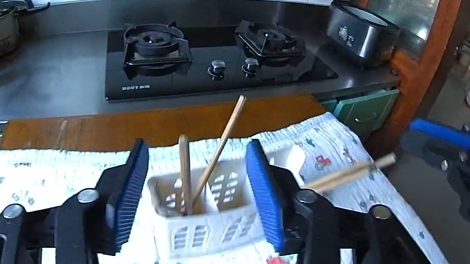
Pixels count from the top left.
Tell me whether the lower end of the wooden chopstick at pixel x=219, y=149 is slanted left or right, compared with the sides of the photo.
Left

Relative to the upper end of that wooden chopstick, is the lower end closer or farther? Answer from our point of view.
Farther

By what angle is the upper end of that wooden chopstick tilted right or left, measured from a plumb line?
Right by 16°

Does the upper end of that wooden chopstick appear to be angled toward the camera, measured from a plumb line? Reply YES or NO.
NO

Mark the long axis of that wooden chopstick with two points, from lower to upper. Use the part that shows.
x=193, y=201 and x=244, y=96

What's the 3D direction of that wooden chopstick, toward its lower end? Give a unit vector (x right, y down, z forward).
x=-0.41, y=0.88, z=0.22

